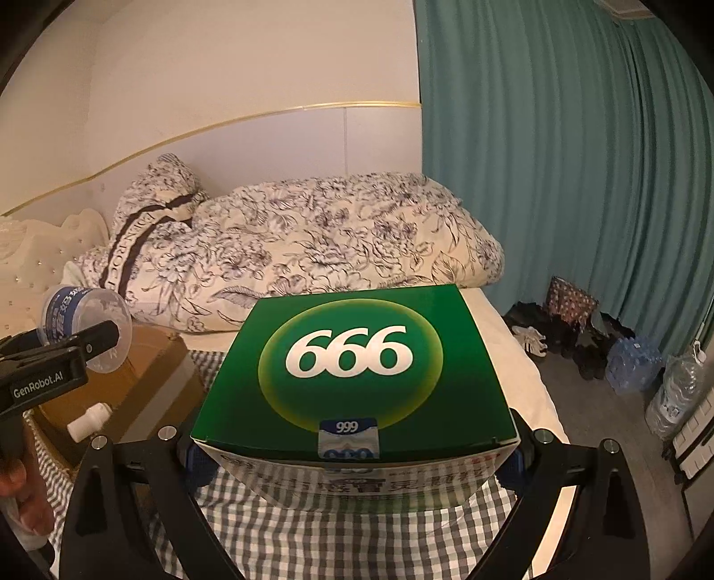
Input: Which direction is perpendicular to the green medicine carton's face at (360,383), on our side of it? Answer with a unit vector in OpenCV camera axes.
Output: [-0.10, -0.82, -0.56]
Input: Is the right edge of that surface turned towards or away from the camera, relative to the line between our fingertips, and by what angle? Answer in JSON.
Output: {"direction": "towards", "degrees": 6}
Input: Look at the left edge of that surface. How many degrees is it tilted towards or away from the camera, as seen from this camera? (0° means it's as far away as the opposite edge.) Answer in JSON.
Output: {"direction": "away", "degrees": 7}
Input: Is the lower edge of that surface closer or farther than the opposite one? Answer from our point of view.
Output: closer
